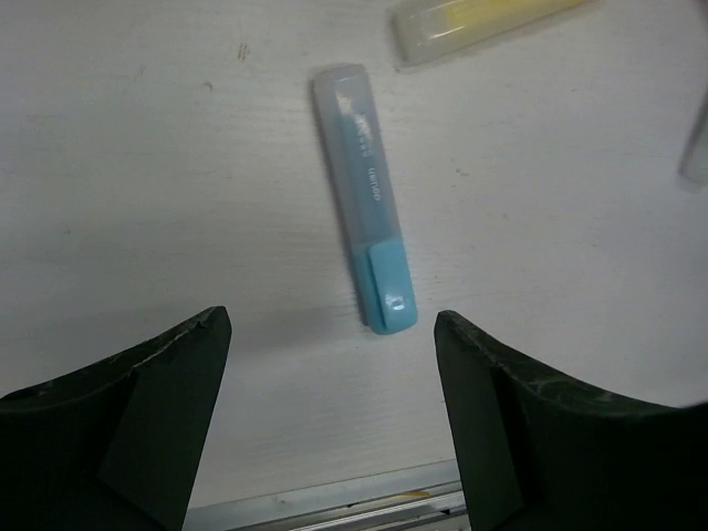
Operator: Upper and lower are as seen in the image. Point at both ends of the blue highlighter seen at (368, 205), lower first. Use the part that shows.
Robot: (395, 333) and (338, 67)
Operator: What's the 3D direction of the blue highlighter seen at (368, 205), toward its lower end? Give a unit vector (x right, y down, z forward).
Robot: x=0.21, y=0.97, z=0.09
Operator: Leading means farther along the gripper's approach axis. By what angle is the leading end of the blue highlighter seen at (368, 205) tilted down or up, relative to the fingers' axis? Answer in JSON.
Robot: {"direction": "up", "degrees": 45}
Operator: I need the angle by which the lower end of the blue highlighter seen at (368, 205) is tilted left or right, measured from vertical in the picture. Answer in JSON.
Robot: {"direction": "right", "degrees": 12}
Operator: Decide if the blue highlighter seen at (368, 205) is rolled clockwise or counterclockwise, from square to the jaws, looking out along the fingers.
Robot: Counterclockwise.
